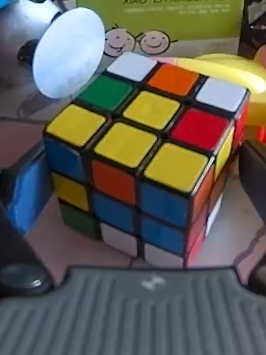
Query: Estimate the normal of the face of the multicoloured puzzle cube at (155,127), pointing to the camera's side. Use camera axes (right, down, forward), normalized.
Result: [-0.07, -0.55, -0.83]
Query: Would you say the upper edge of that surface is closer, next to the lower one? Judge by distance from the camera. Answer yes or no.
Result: no
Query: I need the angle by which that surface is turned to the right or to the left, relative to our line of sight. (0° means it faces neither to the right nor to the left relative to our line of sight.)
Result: to the left by 3 degrees
